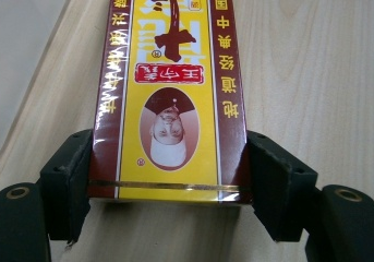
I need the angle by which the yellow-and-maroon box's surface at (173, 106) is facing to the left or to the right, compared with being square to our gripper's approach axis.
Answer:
to the left by 2 degrees
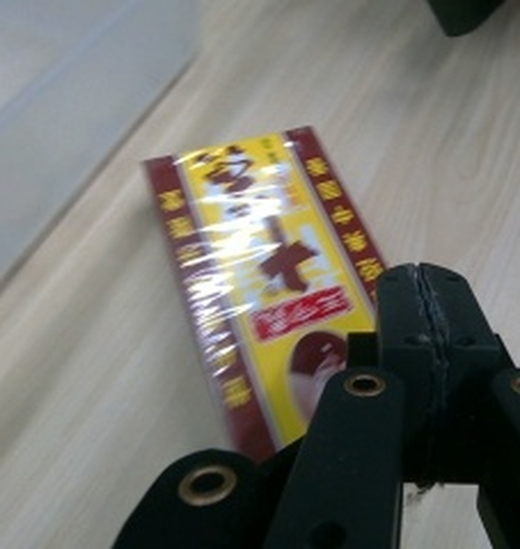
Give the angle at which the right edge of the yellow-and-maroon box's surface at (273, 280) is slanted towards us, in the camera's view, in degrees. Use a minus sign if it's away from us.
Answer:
1
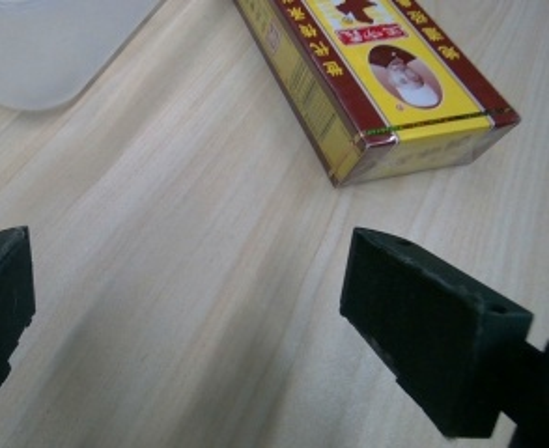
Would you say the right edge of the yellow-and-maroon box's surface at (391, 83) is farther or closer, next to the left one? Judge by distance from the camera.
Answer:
farther
